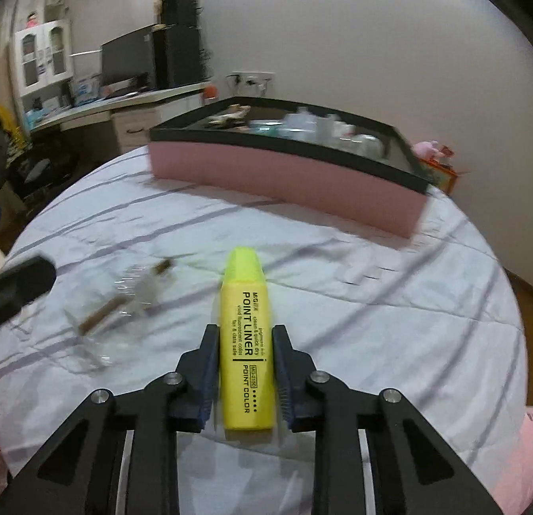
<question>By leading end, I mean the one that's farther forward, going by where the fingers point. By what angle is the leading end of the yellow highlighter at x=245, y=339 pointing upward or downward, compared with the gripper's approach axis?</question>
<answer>40 degrees up</answer>
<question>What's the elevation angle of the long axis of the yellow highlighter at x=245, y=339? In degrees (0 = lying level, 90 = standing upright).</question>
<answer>6 degrees</answer>
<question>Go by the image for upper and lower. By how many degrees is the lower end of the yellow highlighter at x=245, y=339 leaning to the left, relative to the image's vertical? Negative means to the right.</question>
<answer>-2</answer>
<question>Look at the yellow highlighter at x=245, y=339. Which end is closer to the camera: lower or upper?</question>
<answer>lower</answer>
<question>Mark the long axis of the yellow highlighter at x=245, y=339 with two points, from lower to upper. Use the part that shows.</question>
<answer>x=249, y=430 and x=242, y=247</answer>
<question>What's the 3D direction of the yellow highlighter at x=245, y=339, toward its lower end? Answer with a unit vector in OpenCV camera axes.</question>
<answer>x=0.09, y=0.78, z=-0.62</answer>
